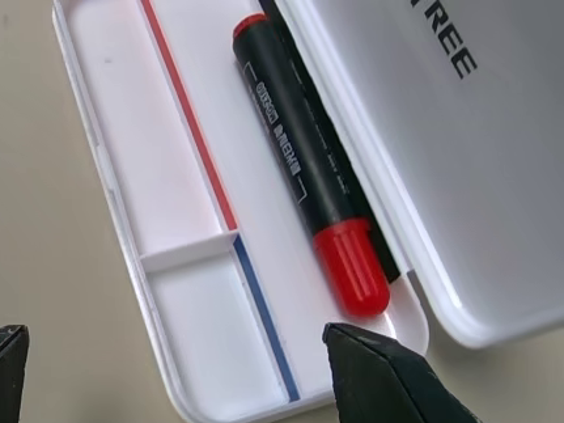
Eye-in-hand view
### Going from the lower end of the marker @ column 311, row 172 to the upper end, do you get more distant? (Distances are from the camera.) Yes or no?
yes

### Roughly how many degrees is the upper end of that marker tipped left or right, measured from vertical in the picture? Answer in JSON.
{"direction": "left", "degrees": 24}

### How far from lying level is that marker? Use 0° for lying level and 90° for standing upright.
0 degrees

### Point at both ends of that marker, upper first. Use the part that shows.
column 241, row 20 and column 375, row 315

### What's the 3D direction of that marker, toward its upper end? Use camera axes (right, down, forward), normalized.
[-0.37, -0.85, 0.37]

